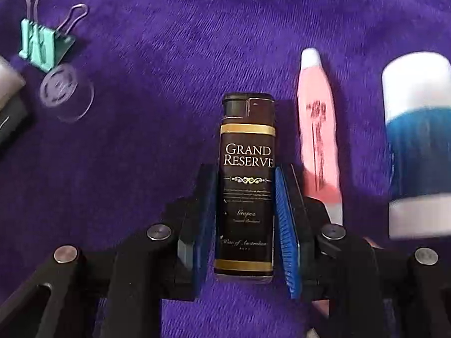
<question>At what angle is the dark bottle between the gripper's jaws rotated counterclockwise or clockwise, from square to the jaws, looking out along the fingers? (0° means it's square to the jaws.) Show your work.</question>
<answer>Ends: upper (x=249, y=93); lower (x=241, y=281)
Axis, lower to upper (right, down, forward): x=0.06, y=-0.99, z=0.15
Fingers: x=0.06, y=-0.48, z=0.88
Result: CW by 3°.</answer>
